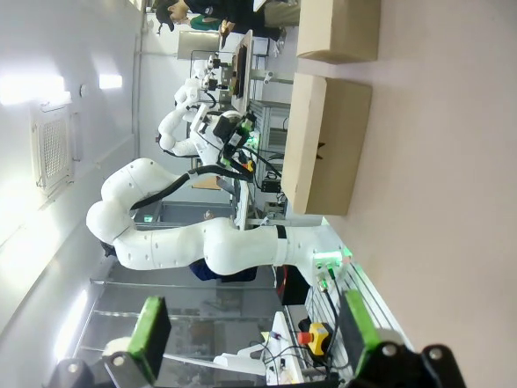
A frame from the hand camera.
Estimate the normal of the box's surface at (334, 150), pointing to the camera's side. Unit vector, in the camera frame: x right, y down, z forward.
(0.13, 0.39, -0.91)

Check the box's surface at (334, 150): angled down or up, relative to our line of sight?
down

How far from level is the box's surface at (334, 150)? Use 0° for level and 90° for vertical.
89°

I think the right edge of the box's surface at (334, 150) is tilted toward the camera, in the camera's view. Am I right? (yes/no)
no

